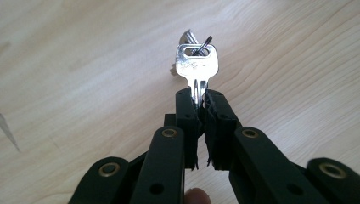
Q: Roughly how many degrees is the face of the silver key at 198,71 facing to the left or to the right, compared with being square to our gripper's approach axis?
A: 1 degree right
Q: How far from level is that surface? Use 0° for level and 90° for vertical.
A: 7 degrees
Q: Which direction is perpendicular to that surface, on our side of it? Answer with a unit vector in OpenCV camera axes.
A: (0.01, -0.05, -1.00)
